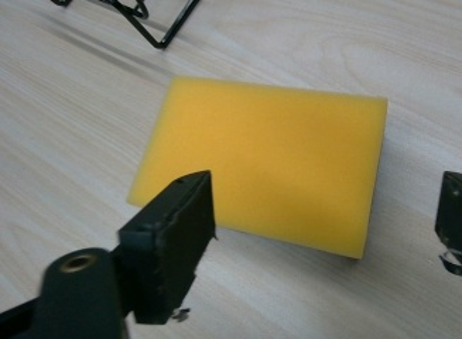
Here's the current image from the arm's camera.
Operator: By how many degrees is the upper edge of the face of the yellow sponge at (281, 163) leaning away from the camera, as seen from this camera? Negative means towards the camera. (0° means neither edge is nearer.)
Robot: 17
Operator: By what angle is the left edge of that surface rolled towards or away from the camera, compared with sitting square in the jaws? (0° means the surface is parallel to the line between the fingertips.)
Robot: 10° away
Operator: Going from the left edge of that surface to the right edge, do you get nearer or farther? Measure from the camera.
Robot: nearer
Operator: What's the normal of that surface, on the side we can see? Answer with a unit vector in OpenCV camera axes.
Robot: (-0.37, -0.26, -0.89)
